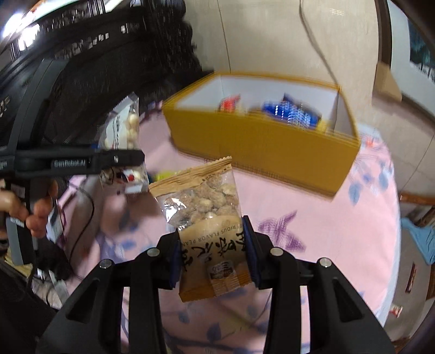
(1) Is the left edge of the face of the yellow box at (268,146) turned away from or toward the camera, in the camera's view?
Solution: away from the camera
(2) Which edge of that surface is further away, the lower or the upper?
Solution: the lower edge
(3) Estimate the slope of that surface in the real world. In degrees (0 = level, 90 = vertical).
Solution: 89°
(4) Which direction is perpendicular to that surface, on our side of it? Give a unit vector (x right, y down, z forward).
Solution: [-0.49, 0.72, -0.50]
